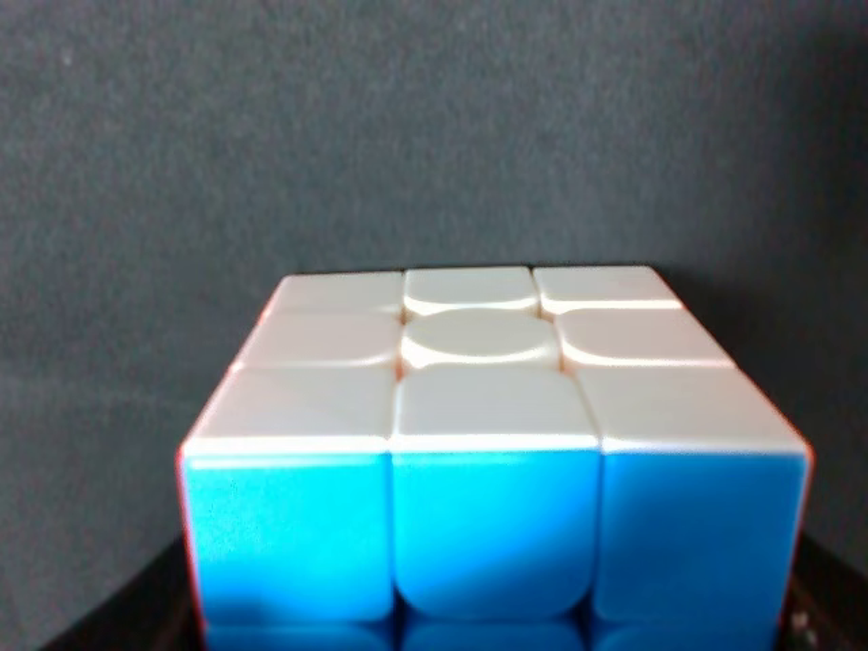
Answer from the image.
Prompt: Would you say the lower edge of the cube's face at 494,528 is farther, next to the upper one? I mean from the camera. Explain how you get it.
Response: Normal (right, down, forward): [-0.01, 0.33, -0.94]
Result: Yes.

